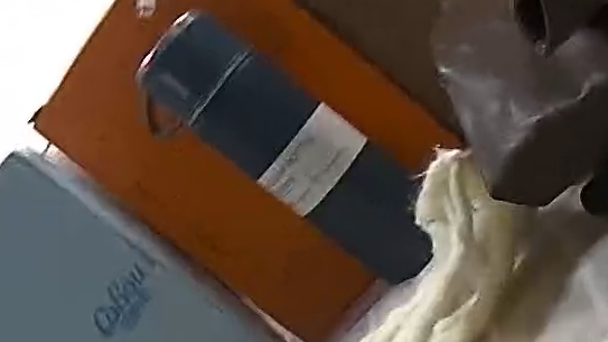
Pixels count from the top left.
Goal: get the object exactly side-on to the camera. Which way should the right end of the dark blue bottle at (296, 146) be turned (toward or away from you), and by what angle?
turn it toward me by 4°
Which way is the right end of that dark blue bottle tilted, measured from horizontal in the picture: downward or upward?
down
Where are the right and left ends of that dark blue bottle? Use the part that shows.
(430, 258) and (162, 37)
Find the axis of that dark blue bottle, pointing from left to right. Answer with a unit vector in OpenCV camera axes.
[0.77, 0.63, 0.09]
